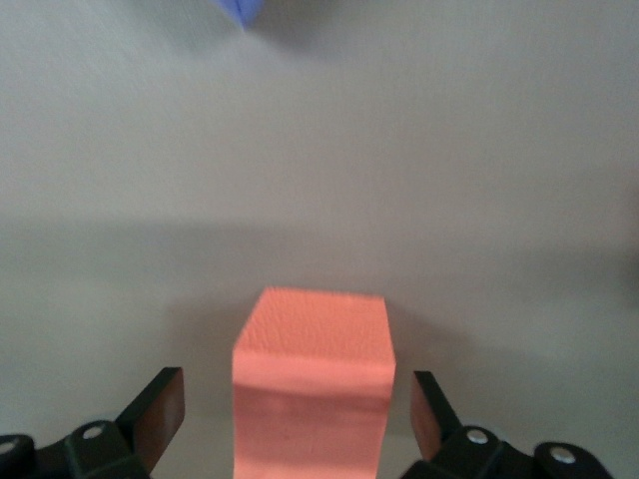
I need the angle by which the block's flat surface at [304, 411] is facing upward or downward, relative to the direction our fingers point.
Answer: 11° downward
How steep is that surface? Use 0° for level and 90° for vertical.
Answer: 1°
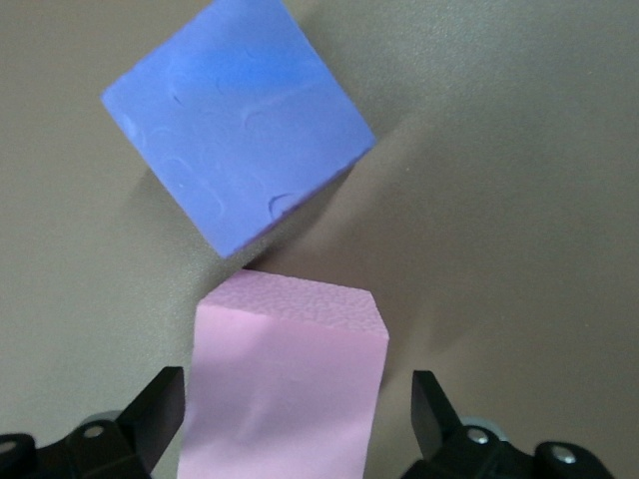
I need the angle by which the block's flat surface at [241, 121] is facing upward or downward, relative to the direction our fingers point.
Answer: 2° downward
